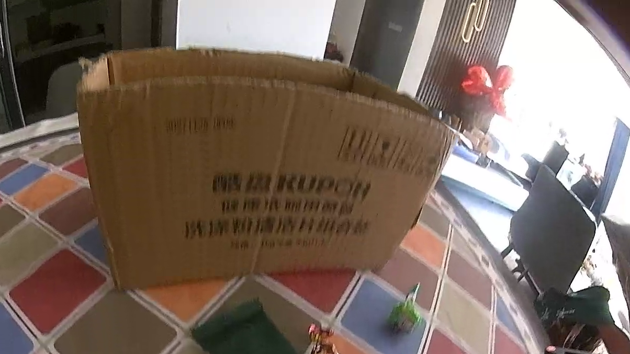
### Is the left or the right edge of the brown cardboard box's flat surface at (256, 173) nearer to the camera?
the left edge

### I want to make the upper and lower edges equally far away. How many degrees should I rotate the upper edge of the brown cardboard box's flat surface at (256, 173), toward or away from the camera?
turn it away from the camera by 33°

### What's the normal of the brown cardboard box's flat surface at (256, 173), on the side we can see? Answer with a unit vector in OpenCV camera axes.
x=0.36, y=0.54, z=-0.76

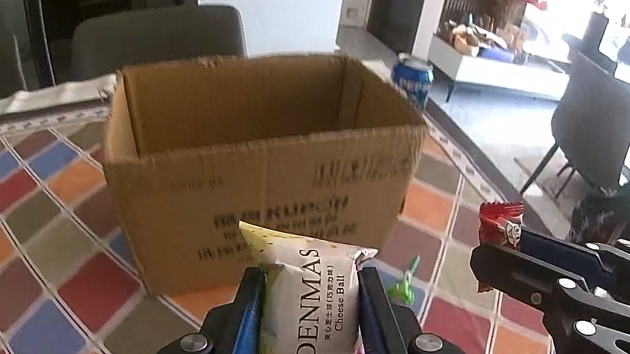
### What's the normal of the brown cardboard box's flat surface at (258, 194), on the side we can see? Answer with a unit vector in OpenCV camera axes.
x=0.33, y=0.66, z=-0.67

